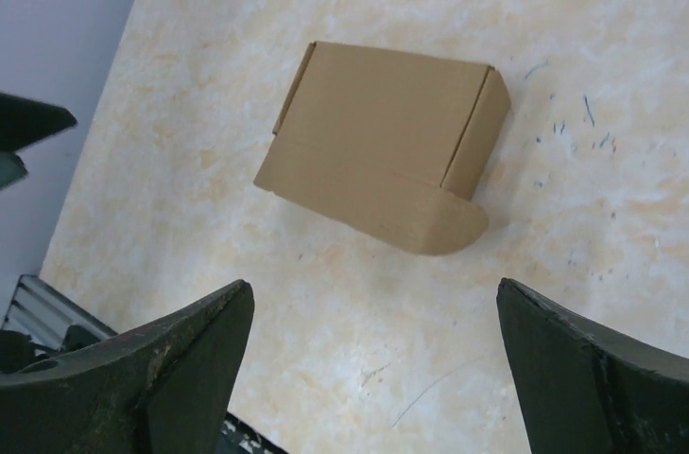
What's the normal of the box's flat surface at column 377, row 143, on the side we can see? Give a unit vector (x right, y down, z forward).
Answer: (-0.56, -0.21, -0.80)
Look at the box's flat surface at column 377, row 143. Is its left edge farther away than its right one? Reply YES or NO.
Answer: YES
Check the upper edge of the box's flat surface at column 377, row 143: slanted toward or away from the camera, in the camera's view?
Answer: Away
